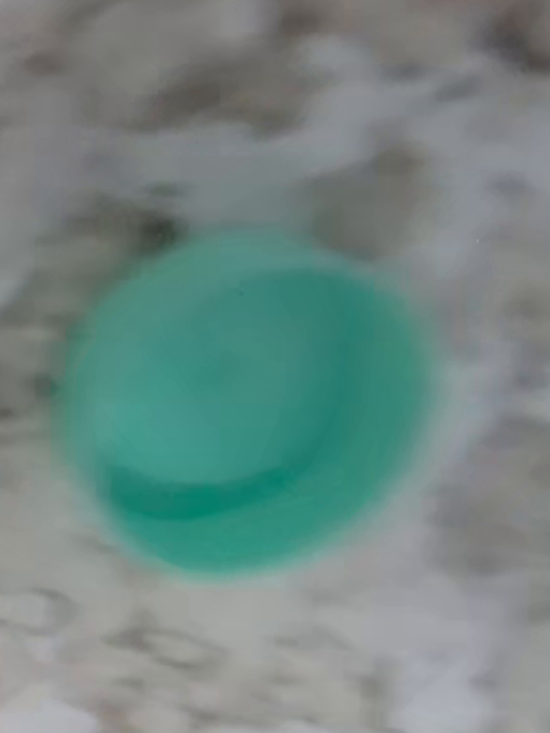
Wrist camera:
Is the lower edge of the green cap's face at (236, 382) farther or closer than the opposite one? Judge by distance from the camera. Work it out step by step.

Normal (right, down, forward): (0.48, 0.43, -0.76)
Result: farther

